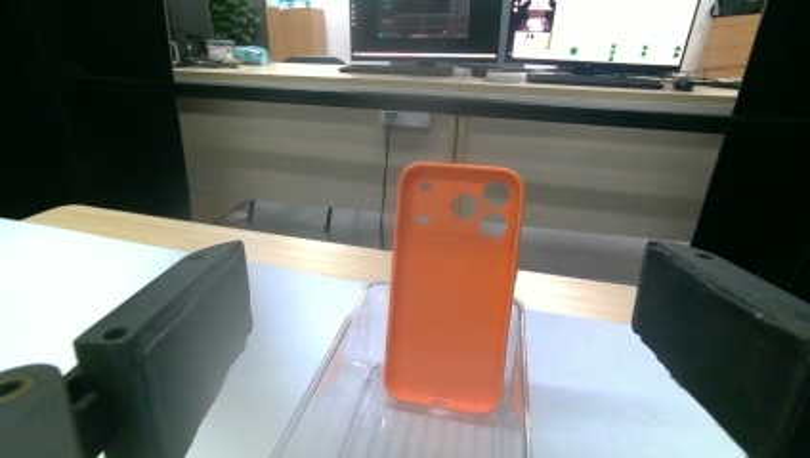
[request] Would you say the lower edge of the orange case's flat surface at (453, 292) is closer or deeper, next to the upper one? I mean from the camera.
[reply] deeper
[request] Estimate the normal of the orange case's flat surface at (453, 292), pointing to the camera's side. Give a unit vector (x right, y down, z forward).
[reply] [-0.18, 0.08, -0.98]
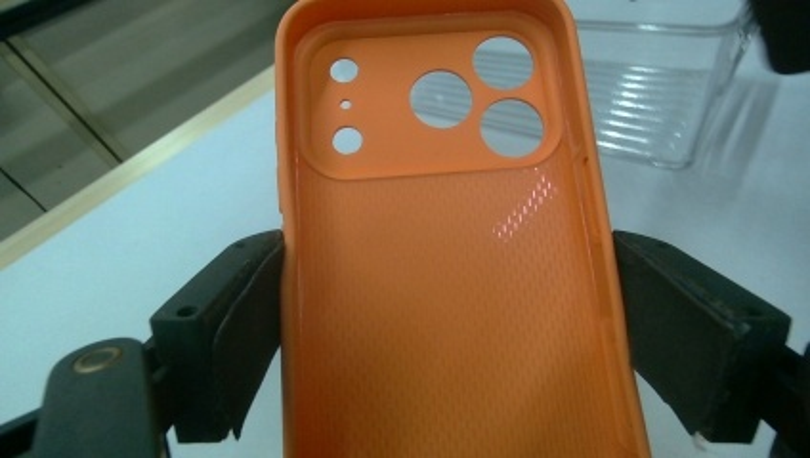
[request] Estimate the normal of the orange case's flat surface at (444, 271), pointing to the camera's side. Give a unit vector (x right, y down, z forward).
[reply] [-0.02, -0.19, -0.98]
